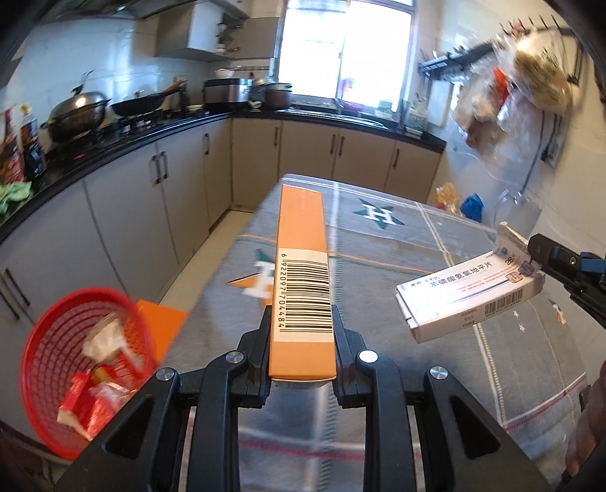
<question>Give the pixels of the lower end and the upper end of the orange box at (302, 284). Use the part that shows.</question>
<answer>(302, 382) and (302, 185)</answer>
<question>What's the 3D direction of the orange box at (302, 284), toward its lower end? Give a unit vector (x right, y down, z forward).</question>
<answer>(0.00, 0.78, -0.62)</answer>
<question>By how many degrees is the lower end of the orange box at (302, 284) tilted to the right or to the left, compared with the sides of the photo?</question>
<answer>0 degrees</answer>
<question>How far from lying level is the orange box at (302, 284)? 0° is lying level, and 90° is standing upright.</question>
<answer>14 degrees</answer>
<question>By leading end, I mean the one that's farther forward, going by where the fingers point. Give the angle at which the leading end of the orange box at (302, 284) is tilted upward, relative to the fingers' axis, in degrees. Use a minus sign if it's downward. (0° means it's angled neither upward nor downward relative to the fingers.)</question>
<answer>38</answer>
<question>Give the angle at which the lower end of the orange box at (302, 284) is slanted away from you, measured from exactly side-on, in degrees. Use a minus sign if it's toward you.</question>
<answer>-36</answer>
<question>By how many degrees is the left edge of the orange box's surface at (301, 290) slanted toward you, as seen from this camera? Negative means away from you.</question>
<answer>10</answer>
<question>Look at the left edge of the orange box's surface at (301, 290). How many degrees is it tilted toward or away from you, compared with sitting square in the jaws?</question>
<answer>8 degrees toward</answer>
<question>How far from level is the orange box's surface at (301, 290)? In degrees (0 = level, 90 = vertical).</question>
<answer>14 degrees</answer>
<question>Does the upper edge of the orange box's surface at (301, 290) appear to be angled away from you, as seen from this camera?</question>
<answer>yes</answer>
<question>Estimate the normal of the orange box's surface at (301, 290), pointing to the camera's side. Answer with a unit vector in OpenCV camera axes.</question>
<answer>(0.16, -0.61, -0.77)</answer>
